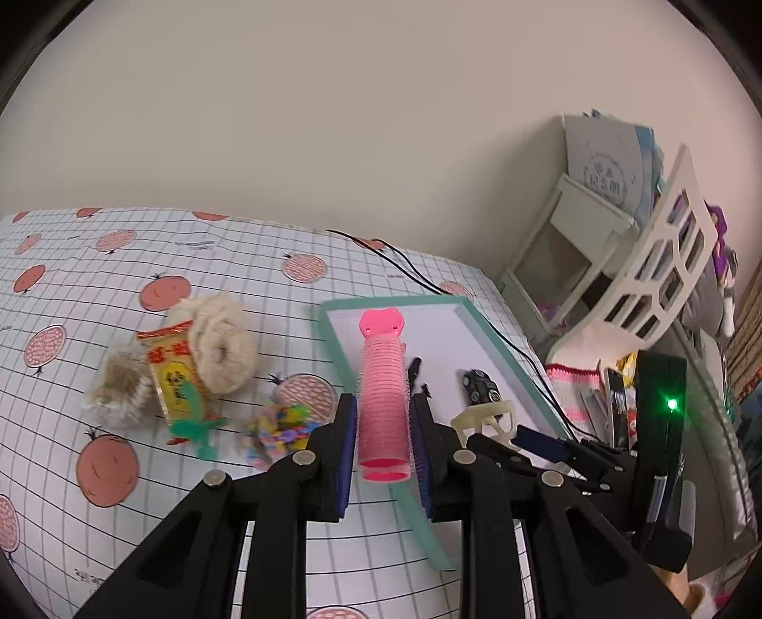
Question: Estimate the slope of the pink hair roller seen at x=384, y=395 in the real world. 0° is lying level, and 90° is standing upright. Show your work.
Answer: Ends: upper x=384, y=308; lower x=384, y=482
Axis, lower to upper (right, down, forward): (0.01, -0.60, 0.80)
Up: (0.33, -0.72, -0.61)
Result: 3°

